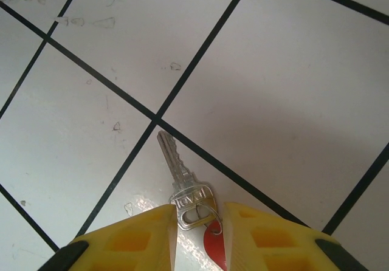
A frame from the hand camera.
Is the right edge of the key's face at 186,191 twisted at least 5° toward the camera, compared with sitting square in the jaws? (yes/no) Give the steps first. Normal (right, down, forward): [-0.26, -0.07, -0.96]
Line between the fingertips: [1.00, -0.02, -0.01]
Result: yes
